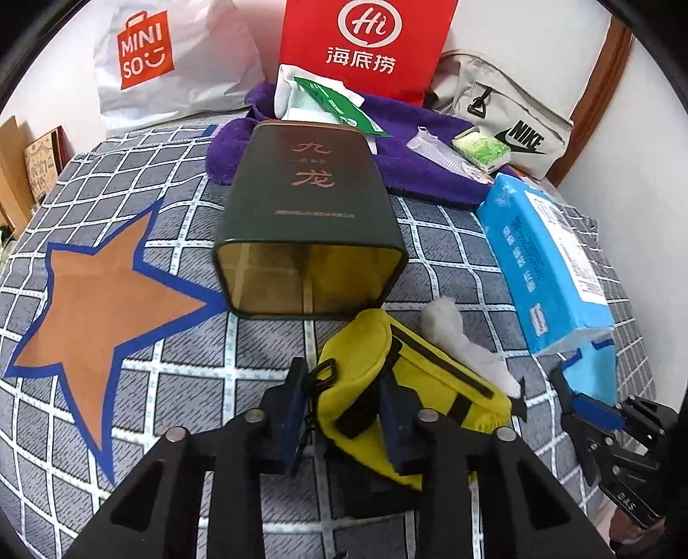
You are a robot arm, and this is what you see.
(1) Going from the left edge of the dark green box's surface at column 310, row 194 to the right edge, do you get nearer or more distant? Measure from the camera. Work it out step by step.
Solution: Normal (right, down, forward): [0.19, -0.56, -0.81]
Result: more distant
